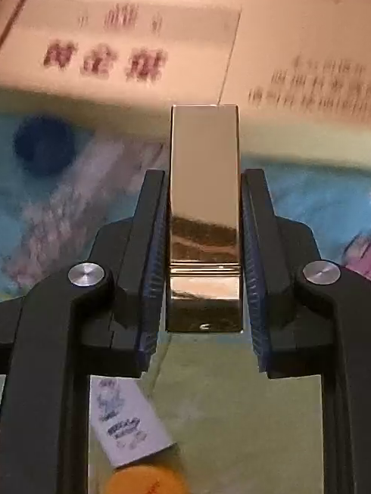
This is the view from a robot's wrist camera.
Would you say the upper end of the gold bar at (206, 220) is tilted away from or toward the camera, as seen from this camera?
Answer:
away
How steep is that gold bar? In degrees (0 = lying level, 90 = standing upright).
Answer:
2 degrees
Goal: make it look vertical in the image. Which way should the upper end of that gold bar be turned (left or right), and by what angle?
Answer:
turn it 1 degree right
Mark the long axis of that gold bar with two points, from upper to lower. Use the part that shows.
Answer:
(203, 105) and (209, 333)
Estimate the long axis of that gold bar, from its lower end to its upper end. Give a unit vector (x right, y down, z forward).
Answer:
(0.00, -0.96, 0.28)
